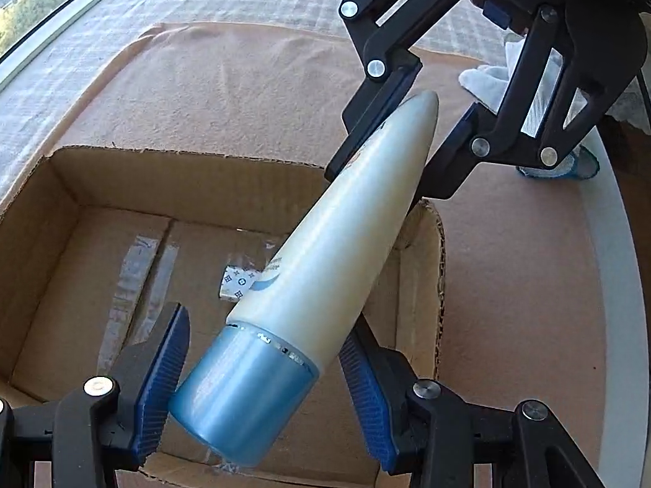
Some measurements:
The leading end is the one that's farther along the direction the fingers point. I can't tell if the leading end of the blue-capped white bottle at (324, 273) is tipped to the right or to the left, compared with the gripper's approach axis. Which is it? Right
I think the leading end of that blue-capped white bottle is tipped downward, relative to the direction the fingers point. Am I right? No
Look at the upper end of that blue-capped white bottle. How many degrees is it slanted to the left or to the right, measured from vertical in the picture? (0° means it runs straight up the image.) 33 deg right
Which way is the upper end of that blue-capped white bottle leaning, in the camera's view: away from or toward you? Away
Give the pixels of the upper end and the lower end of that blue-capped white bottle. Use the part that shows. (433, 92) and (201, 443)
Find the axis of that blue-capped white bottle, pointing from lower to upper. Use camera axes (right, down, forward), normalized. (0.47, -0.69, 0.55)
